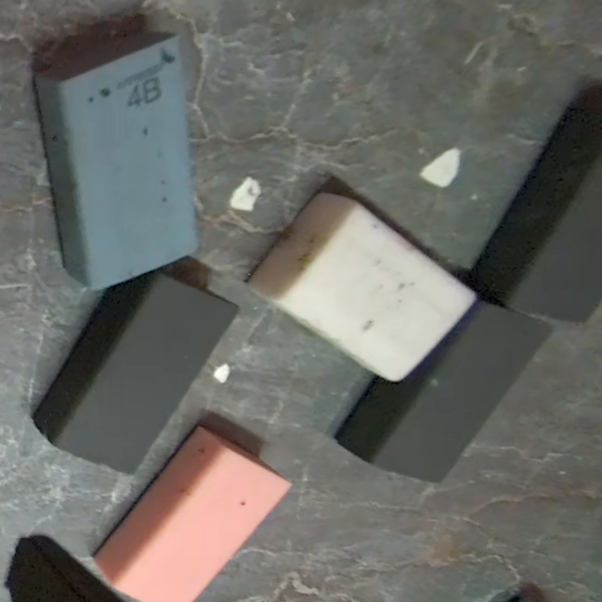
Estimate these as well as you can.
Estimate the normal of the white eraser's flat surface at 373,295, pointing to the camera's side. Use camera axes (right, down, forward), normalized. [0.70, 0.40, -0.59]
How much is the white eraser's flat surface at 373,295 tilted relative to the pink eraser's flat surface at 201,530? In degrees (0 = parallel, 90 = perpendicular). 1 deg.
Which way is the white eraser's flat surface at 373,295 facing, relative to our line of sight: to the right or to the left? Right.
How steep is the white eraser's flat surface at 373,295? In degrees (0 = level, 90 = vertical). 1 deg.
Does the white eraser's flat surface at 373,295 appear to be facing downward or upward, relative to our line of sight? Down.
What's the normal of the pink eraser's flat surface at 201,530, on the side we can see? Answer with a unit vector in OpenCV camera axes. [0.70, 0.38, -0.60]
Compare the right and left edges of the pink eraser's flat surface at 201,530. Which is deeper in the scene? Right.
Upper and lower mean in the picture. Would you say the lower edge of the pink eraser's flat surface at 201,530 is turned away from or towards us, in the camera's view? Away.
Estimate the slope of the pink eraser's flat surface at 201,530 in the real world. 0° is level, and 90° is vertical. 1 deg.
